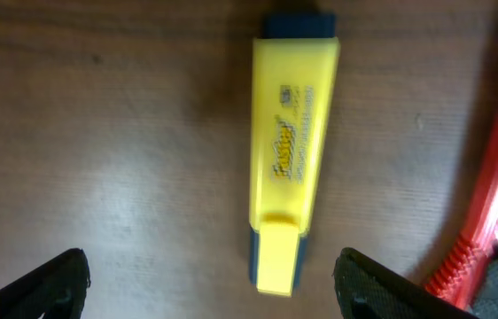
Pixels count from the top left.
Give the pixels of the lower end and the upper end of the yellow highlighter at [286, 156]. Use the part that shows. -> [271, 294] and [301, 13]
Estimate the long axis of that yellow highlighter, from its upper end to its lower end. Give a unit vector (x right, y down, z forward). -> [-0.04, 0.90, 0.43]
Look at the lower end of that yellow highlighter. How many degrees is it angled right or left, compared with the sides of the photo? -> 6 degrees left
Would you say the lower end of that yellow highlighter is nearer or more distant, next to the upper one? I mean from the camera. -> More distant
